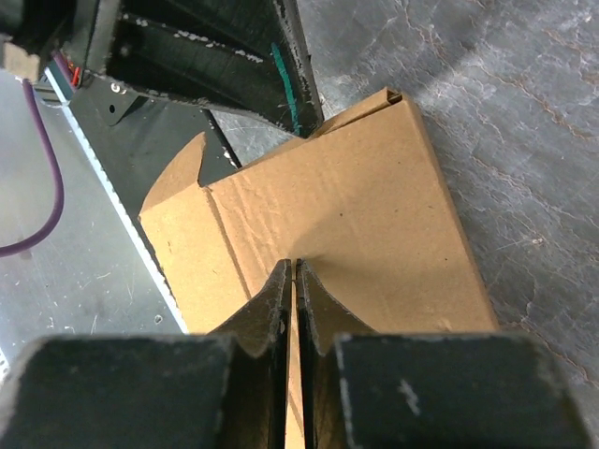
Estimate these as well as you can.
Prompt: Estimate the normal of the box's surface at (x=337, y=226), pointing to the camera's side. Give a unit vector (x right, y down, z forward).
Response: [-0.22, 0.11, -0.97]

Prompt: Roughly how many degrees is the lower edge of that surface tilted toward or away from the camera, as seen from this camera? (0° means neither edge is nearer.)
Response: Away by 7 degrees.

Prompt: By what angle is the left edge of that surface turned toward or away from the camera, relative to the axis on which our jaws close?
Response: Away by 13 degrees.

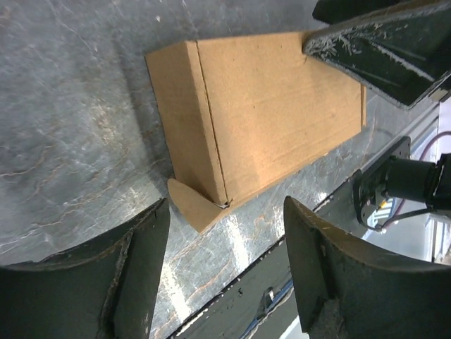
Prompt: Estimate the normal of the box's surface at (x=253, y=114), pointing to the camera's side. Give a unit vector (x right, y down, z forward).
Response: [0.62, 0.15, -0.77]

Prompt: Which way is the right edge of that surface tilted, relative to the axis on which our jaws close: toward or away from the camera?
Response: Away.

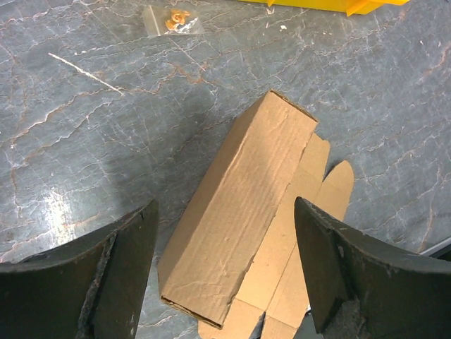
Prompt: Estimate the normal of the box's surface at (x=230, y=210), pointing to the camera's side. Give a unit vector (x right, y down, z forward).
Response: [0.26, -0.10, -0.96]

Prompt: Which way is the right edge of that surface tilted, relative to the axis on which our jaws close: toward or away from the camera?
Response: Away.

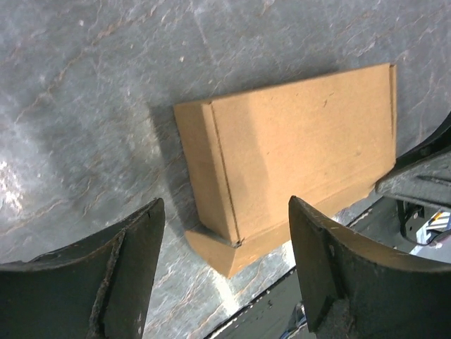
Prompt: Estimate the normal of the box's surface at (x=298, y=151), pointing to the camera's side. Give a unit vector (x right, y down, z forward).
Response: [0.48, 0.12, -0.87]

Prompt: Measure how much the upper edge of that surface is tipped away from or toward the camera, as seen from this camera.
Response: Toward by 6 degrees.

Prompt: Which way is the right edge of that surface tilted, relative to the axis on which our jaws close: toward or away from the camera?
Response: Away.

